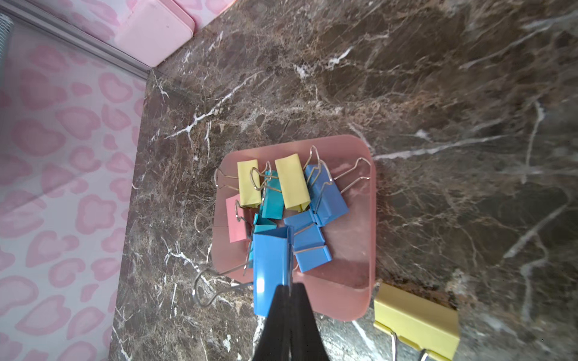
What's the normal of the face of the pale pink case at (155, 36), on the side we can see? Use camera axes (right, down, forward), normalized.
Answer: [-0.08, 0.98, -0.19]
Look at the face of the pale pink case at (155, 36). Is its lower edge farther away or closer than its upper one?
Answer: Farther away.
